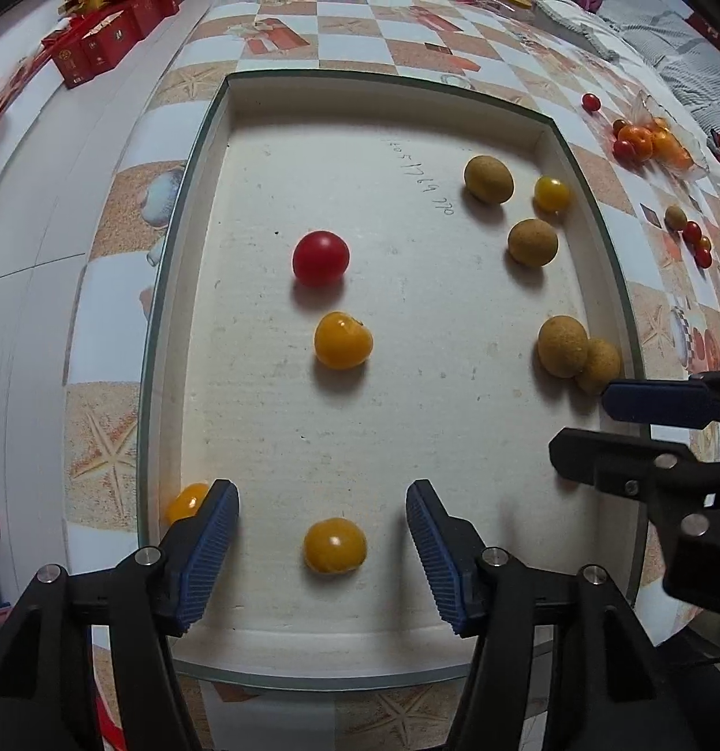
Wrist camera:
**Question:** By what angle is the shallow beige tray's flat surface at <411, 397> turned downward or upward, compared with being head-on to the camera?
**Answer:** 9 degrees up

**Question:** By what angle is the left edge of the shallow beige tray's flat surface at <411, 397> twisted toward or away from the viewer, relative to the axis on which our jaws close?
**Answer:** 0 degrees

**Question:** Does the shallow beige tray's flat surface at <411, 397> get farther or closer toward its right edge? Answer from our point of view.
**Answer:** farther

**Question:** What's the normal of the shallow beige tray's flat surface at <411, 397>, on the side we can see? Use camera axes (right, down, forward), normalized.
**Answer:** [0.12, -0.21, -0.97]

